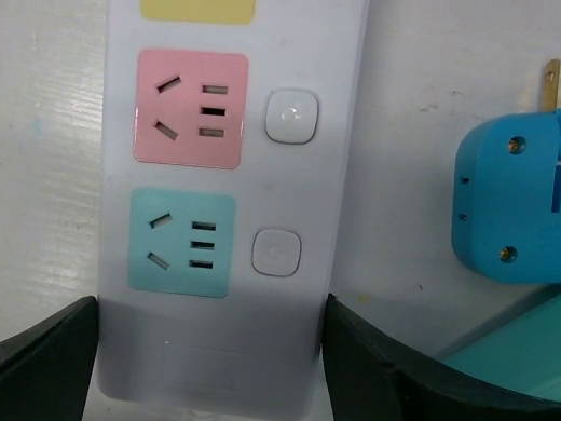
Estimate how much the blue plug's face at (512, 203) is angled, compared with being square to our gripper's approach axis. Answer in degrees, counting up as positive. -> 39
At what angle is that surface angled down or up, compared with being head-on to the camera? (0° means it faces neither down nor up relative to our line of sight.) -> 6 deg down
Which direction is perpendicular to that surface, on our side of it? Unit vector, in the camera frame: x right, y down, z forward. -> [-0.02, 0.09, -1.00]
